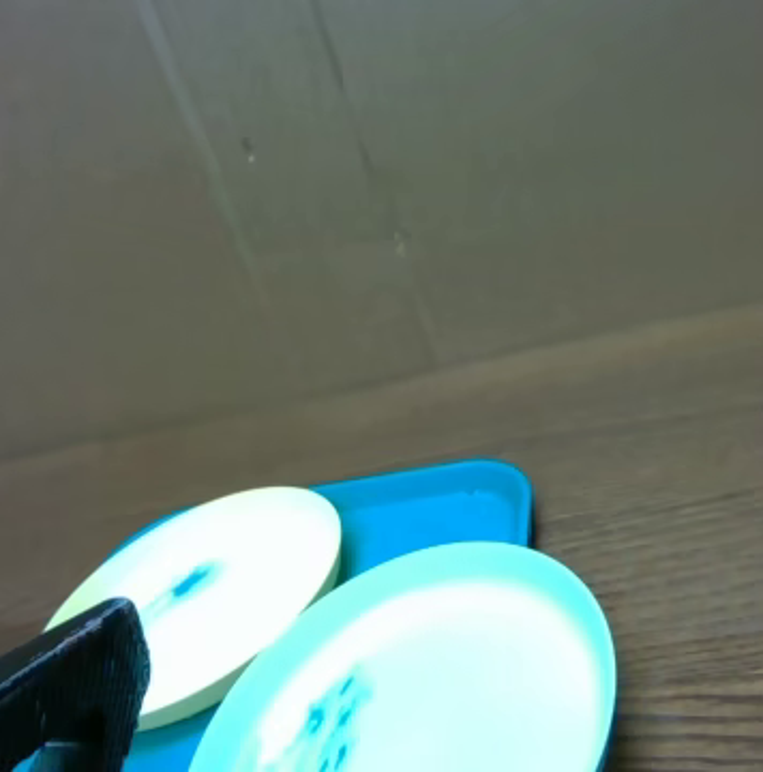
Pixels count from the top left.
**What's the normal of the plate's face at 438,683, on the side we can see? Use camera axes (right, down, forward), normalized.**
[-0.33, -0.86, -0.38]

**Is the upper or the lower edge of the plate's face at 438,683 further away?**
The upper edge.

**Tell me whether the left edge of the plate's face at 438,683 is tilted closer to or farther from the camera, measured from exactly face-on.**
Farther from the camera.

